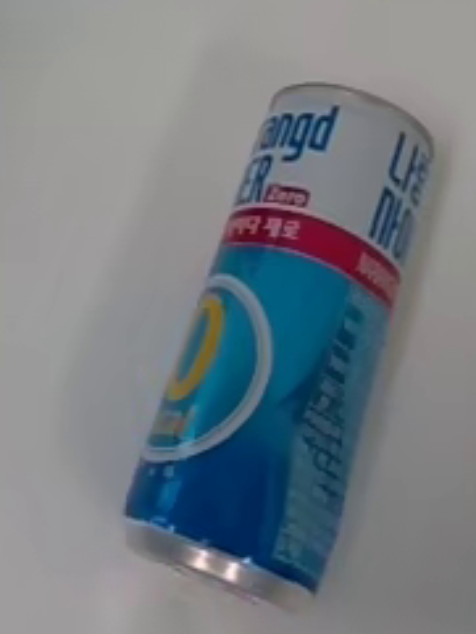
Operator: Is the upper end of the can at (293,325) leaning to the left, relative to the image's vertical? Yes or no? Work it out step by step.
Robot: Ends: upper (363,91); lower (216,583)
Result: no
